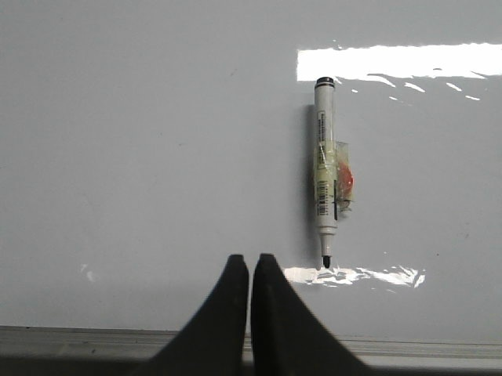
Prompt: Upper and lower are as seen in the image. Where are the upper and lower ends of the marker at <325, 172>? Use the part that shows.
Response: <322, 77> and <328, 267>

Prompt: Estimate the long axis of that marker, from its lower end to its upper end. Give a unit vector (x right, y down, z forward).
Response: x=0.02, y=-0.98, z=0.21

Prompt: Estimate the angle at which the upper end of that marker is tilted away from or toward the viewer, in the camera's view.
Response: Away from the viewer by 15 degrees

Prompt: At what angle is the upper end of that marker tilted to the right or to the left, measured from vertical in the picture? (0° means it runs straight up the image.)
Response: To the left by 2 degrees

